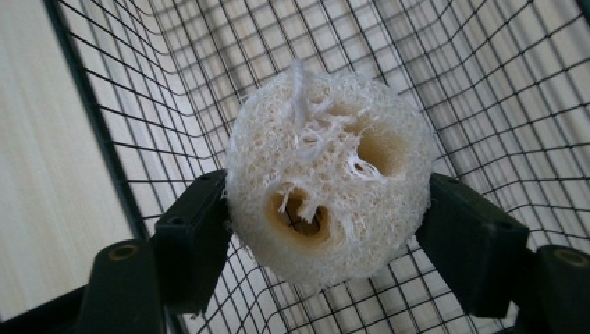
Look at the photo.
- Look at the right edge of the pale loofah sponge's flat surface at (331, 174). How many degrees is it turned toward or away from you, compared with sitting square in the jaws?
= away by 3 degrees
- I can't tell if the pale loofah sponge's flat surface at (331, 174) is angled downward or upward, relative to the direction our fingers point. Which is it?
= up
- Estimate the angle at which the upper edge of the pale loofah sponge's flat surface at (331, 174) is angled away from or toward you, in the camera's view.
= toward by 7 degrees
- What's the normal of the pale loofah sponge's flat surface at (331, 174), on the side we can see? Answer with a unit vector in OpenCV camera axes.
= [0.06, 0.10, -0.99]
